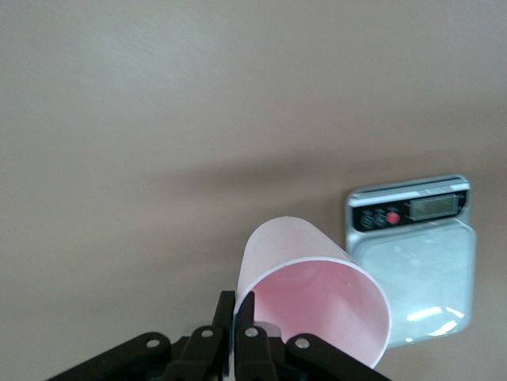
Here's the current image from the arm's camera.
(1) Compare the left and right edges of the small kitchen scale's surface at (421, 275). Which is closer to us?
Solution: left
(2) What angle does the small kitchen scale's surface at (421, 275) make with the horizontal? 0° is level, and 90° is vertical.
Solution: 1°
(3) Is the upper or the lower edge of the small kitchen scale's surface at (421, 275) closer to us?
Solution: upper
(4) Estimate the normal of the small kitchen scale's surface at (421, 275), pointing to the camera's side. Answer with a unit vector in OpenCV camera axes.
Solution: (0.11, 0.28, -0.95)
